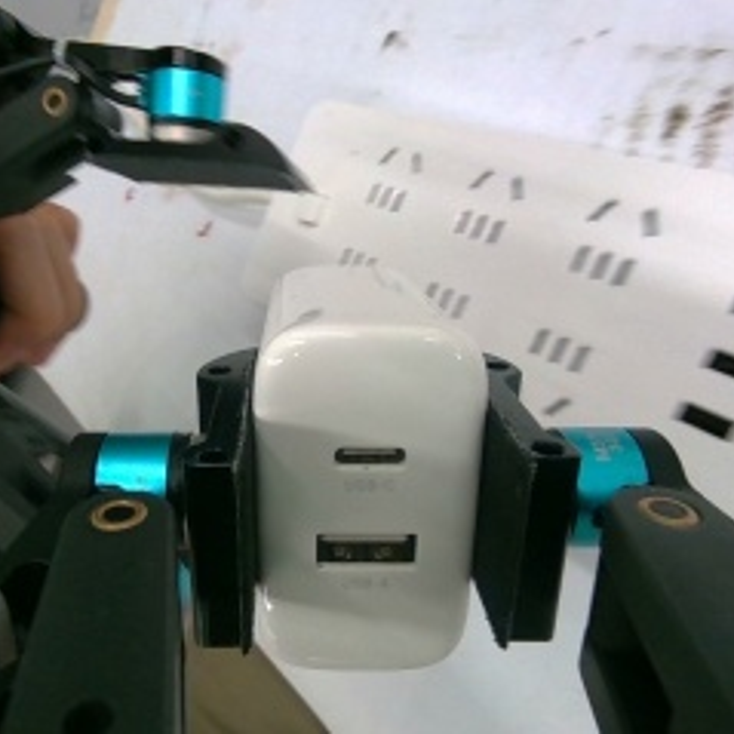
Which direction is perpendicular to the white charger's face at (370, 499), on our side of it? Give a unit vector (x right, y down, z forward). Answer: (0.09, 0.26, -0.96)
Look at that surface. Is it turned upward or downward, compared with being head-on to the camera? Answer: Down.
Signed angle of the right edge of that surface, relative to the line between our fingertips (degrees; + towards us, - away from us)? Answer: 2
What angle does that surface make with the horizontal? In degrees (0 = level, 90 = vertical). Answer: 50°.
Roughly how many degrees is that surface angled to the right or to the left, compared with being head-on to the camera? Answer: 6° right.
